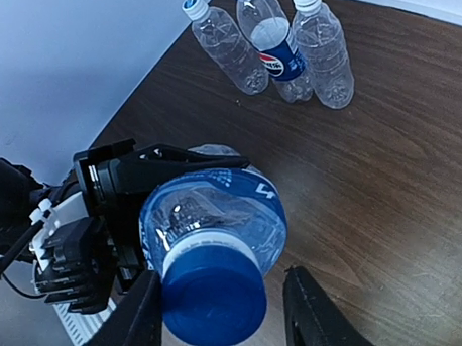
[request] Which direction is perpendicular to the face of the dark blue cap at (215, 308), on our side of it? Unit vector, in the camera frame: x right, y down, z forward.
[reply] [0.05, 0.13, -0.99]
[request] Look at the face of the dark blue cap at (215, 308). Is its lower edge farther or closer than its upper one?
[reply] Farther
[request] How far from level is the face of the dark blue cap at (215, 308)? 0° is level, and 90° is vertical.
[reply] 43°
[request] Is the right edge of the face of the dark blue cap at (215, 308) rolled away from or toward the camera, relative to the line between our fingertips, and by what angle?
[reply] Away by 2°
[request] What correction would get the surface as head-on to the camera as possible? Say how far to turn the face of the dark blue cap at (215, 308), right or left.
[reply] Turn it left by 1°
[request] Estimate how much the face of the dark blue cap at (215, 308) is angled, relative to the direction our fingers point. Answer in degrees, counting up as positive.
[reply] 28
